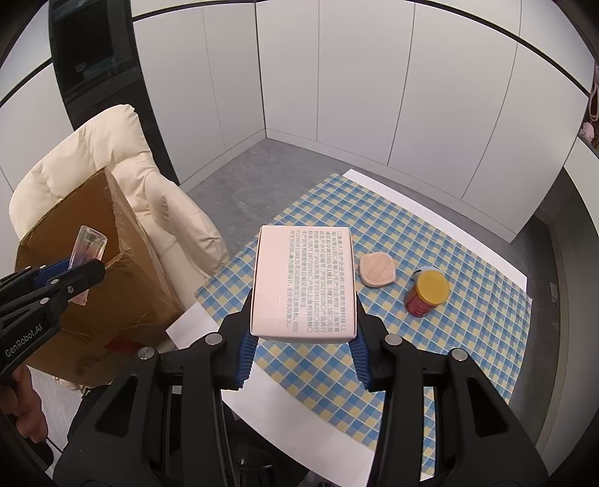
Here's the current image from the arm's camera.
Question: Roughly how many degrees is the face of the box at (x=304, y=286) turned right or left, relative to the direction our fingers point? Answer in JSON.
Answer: {"direction": "left", "degrees": 1}

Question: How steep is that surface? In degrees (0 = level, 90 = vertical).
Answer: 10 degrees

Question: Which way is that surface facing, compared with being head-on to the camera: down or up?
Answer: up

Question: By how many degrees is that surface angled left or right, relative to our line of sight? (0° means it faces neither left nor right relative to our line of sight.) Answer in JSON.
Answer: {"direction": "none", "degrees": 0}

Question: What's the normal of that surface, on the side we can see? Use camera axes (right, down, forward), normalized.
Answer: (-0.01, -0.45, -0.89)

